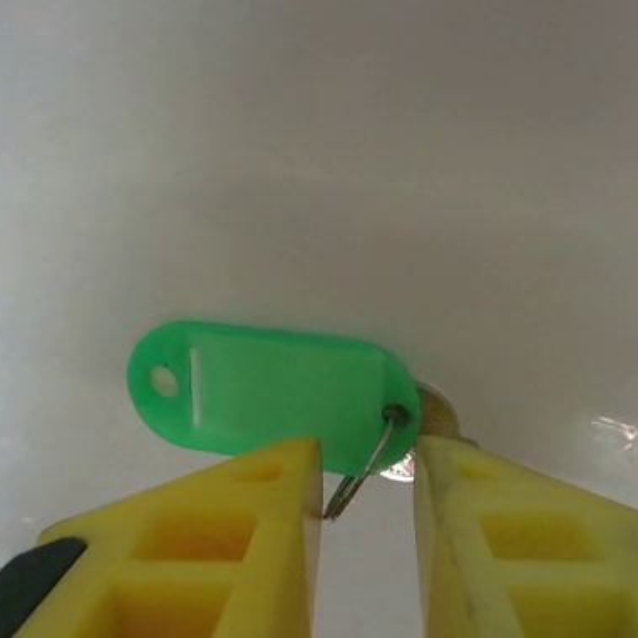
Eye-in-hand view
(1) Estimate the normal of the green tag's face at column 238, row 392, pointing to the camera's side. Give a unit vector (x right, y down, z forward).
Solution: [-0.31, 0.30, -0.90]
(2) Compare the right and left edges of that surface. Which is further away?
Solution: Left.
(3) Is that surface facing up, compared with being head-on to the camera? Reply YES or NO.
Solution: NO
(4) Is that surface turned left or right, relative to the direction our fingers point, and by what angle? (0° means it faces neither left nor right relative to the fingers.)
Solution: 15 deg left.
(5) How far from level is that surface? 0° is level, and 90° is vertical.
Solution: 6 deg.
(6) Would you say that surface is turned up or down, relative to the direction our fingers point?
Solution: Up.
